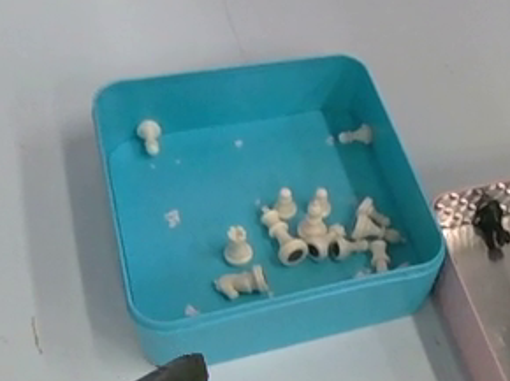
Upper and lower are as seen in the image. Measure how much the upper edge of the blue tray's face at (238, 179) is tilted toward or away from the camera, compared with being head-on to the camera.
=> 39° away from the camera
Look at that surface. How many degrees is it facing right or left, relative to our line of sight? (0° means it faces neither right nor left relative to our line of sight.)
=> 3° left
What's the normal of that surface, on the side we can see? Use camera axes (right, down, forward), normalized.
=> [-0.02, -0.61, -0.79]
